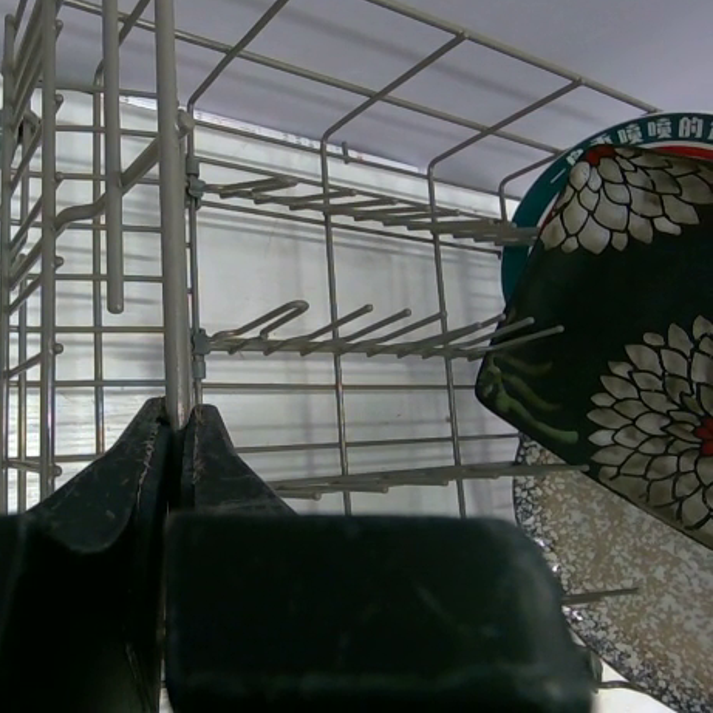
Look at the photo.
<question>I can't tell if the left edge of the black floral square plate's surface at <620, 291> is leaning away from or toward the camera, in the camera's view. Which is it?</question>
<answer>Away</answer>
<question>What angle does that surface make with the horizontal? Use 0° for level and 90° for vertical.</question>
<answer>83 degrees</answer>
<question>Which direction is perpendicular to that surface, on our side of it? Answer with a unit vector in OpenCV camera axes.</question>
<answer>x=-0.65, y=0.02, z=-0.76</answer>
